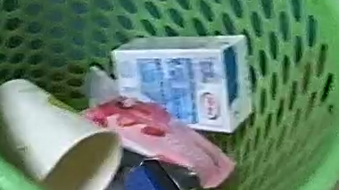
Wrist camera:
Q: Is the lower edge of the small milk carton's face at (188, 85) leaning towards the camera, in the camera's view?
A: No.
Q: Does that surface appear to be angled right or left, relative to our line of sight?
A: Left.
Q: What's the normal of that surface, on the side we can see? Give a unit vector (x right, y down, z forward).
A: [-0.53, 0.31, -0.79]
